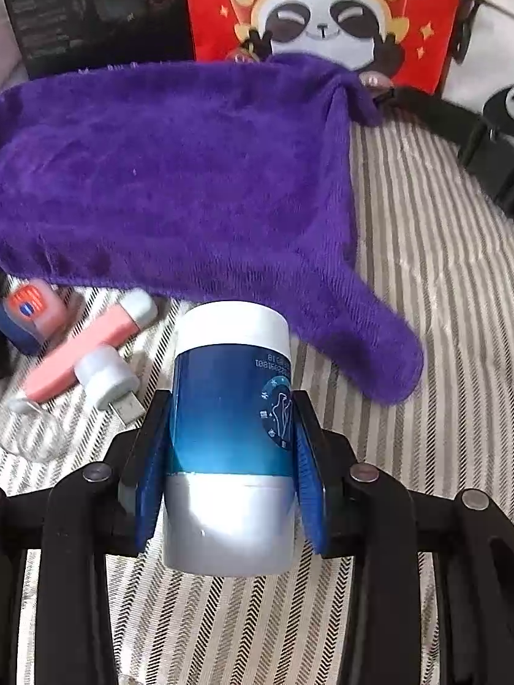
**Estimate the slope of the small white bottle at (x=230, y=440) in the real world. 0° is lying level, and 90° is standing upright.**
1 deg

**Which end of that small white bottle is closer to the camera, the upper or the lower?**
The lower end

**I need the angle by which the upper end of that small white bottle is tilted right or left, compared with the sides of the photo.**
Left by 1 deg

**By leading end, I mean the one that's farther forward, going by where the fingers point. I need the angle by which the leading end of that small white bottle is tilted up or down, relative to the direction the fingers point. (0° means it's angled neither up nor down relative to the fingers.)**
Up by 44 deg

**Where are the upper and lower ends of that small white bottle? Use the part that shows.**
(x=228, y=302) and (x=232, y=576)

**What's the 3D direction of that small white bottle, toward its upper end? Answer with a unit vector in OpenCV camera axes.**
[-0.05, -0.90, 0.43]

